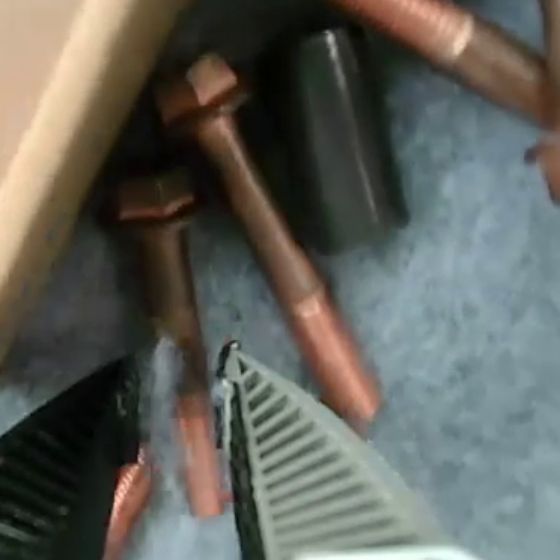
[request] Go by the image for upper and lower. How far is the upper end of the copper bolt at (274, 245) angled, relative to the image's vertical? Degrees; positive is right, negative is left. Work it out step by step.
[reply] Ends: upper (184, 68); lower (367, 425)
Result: -27
